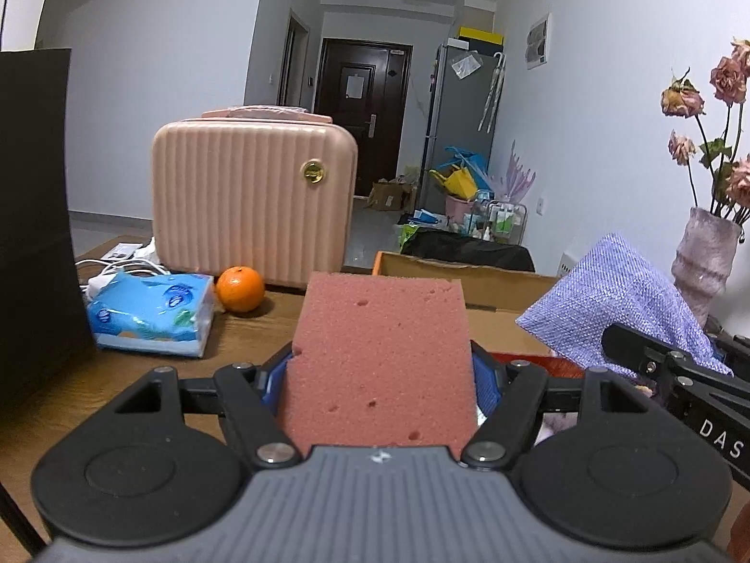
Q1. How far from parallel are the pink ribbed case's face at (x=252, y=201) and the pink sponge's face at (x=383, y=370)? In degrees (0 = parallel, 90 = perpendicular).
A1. 71°

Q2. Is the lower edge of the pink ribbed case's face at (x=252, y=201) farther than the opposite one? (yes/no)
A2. yes

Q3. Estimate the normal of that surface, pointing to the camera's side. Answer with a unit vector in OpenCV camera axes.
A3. [-0.01, 0.41, -0.91]

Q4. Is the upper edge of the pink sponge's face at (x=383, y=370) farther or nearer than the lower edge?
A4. farther

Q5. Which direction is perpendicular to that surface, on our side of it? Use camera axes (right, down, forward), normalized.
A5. [0.00, -0.73, -0.69]

